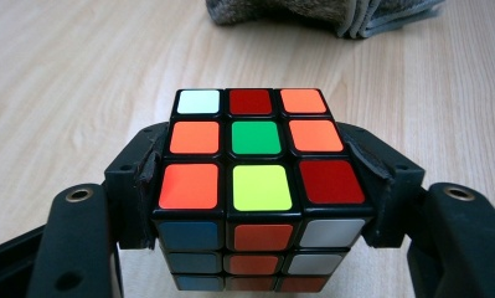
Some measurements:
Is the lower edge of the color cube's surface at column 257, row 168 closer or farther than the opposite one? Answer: closer
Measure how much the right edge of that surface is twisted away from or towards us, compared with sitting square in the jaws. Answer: 0°
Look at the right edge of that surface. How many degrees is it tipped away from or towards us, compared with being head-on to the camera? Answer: away from us by 5°
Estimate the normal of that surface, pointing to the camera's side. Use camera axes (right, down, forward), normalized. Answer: [0.04, -0.66, -0.75]
